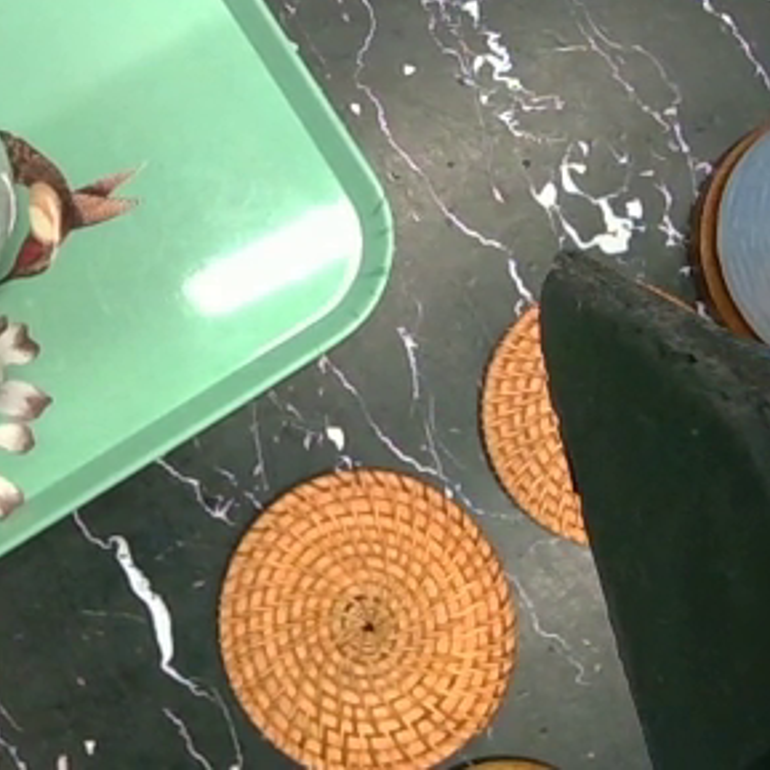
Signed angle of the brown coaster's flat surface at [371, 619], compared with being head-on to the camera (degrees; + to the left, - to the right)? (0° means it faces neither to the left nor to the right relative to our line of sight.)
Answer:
-4
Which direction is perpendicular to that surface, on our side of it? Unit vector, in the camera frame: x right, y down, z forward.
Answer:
x=0.08, y=0.04, z=-1.00
